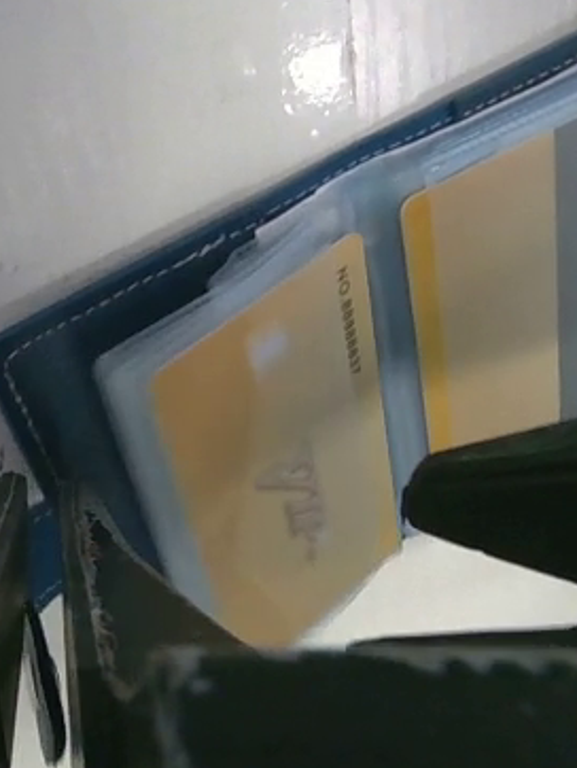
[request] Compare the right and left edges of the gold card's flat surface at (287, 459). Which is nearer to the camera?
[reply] left
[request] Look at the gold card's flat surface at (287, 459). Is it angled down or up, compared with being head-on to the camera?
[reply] down
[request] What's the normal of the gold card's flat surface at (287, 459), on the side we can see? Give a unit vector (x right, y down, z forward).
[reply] (0.70, 0.31, -0.65)
